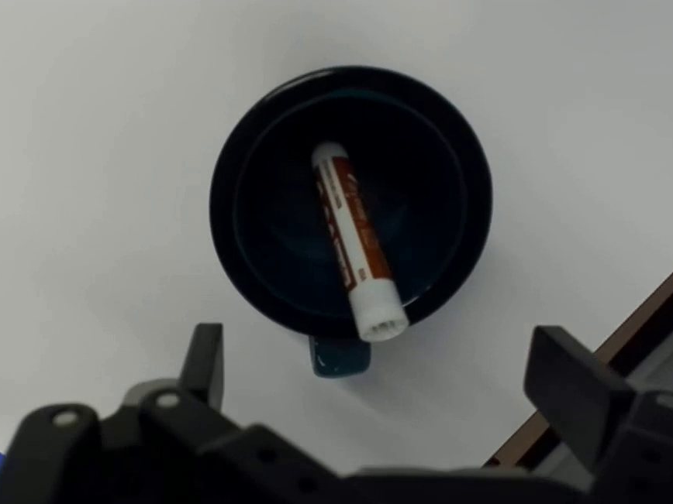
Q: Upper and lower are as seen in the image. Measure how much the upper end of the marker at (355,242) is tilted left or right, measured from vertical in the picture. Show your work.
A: Ends: upper (323,143); lower (386,340)
Result: Left by 18°
